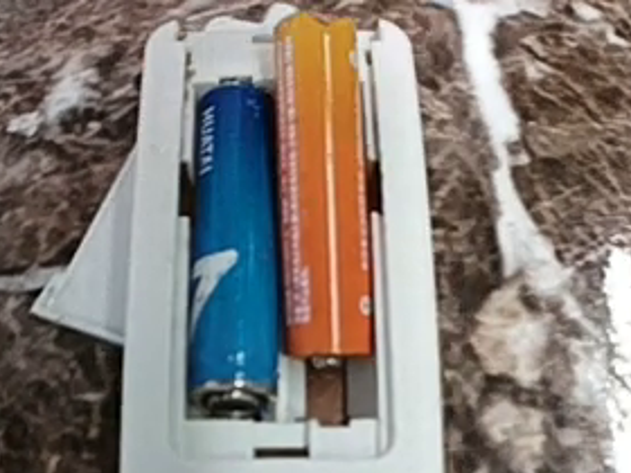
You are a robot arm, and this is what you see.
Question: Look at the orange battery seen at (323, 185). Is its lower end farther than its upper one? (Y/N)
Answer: N

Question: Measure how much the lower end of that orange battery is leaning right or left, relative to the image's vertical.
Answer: 2° right.

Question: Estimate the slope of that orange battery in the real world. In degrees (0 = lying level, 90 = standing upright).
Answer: 8°.

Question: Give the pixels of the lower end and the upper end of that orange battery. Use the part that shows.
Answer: (329, 357) and (316, 14)

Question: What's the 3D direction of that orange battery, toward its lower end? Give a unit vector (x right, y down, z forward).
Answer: x=0.02, y=0.94, z=-0.34

